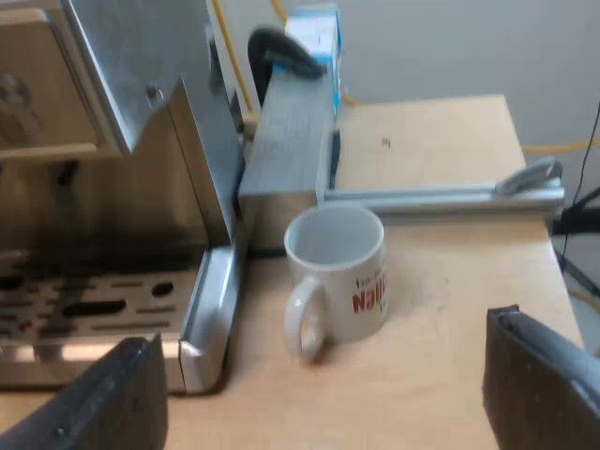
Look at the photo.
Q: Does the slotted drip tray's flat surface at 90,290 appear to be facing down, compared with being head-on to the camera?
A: no
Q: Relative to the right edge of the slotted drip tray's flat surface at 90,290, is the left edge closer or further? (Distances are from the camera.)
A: further
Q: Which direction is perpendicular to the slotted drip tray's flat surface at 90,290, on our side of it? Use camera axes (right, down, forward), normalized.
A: [-0.14, -0.76, -0.63]
